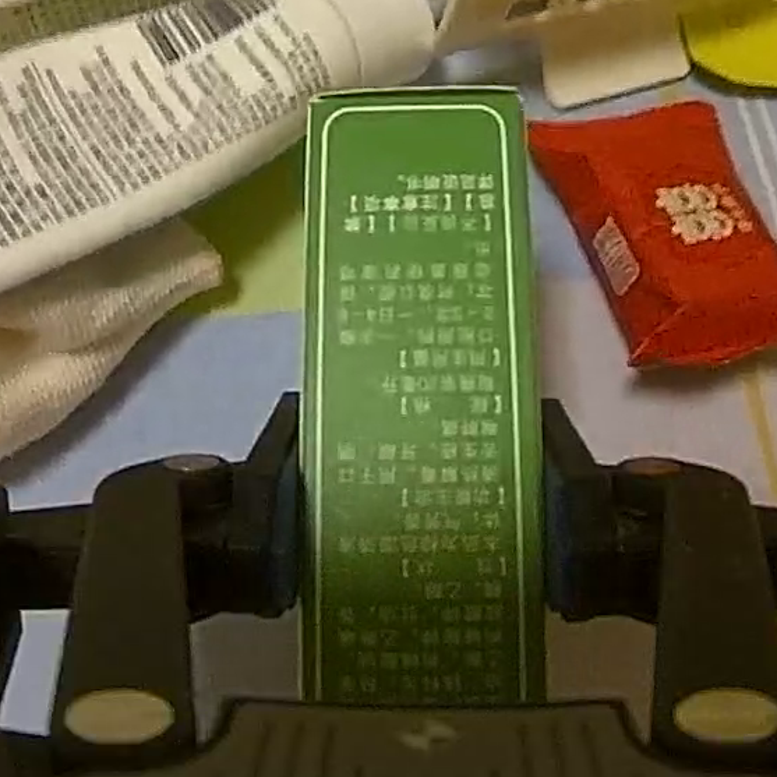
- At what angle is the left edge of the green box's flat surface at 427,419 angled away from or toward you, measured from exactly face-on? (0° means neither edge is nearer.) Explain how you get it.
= Normal (right, down, forward): [-0.06, -0.14, -0.99]
Result: Away from me by 1 degree
